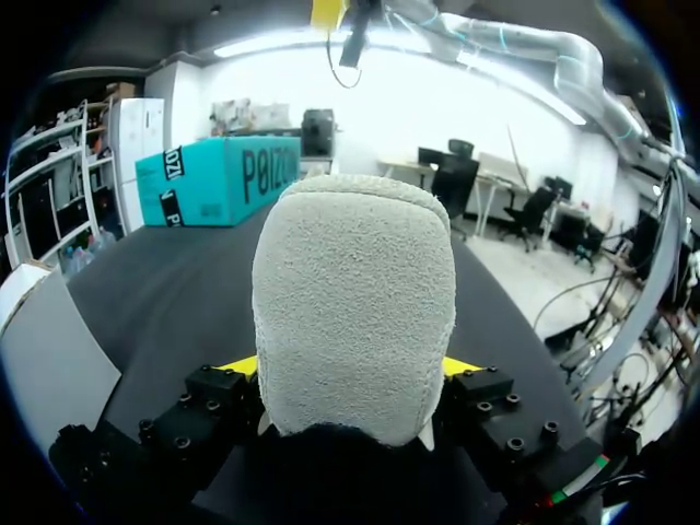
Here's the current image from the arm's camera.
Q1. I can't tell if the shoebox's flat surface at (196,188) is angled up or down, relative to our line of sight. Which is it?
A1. down

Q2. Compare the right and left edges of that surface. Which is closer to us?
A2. right

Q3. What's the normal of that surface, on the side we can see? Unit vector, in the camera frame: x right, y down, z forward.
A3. (-0.08, 0.49, -0.87)

